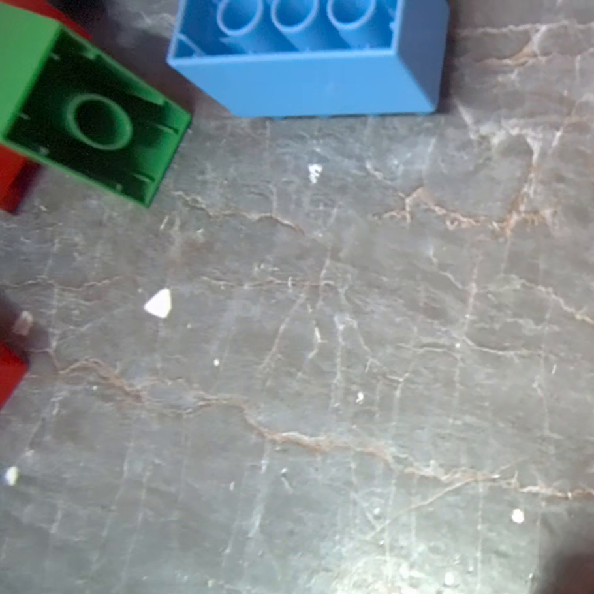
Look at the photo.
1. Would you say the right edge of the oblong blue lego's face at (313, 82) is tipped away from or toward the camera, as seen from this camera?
Toward.
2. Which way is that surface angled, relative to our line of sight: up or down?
Down.
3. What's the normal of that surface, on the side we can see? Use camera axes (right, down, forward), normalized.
x=-0.20, y=0.95, z=-0.23
